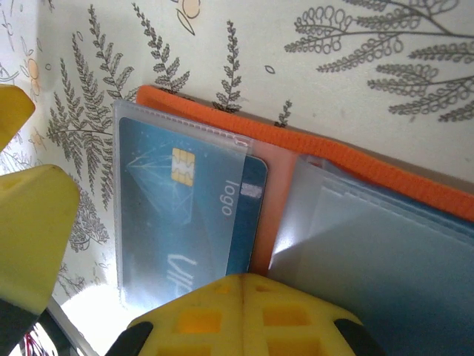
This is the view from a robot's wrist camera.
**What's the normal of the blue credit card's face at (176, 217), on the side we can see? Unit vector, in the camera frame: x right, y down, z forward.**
[-0.49, 0.26, -0.83]

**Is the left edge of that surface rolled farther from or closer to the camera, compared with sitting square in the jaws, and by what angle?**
Farther by 29°

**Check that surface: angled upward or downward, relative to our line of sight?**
Down

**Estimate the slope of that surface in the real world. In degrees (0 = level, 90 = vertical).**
7°

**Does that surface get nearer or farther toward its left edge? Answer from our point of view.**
Farther

